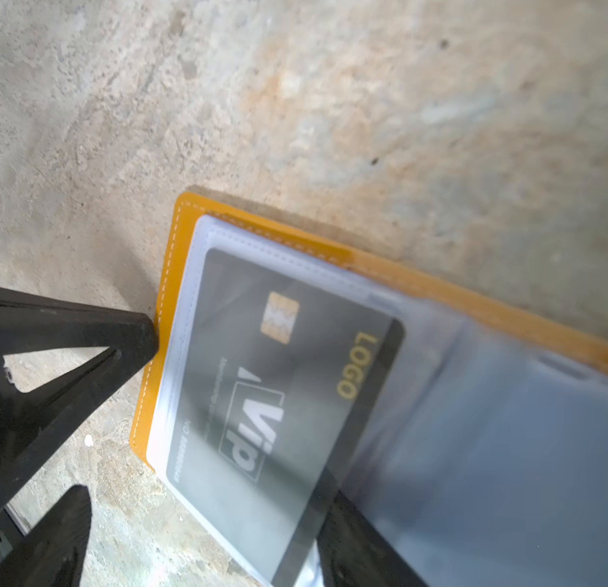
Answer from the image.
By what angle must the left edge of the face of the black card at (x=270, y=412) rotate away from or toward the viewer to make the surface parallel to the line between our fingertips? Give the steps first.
Normal (right, down, forward): [-0.38, 0.13, -0.91]
Line between the fingertips: [0.95, 0.01, 0.30]
Result: Turn it 40 degrees toward the viewer
